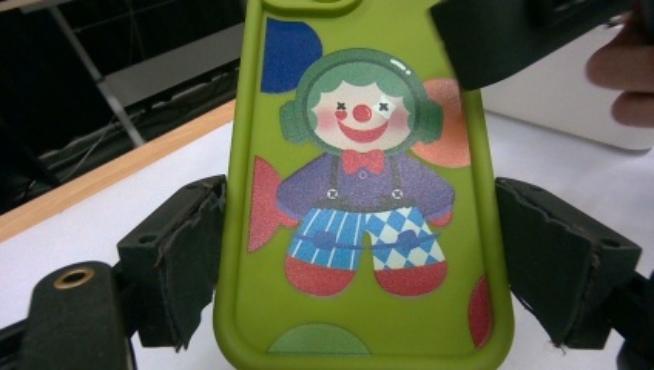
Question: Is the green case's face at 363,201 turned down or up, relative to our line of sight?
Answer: Up

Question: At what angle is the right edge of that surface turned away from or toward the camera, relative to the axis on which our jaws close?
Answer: 0 degrees

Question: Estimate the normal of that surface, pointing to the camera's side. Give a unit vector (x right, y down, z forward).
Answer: [0.00, -0.30, -0.95]

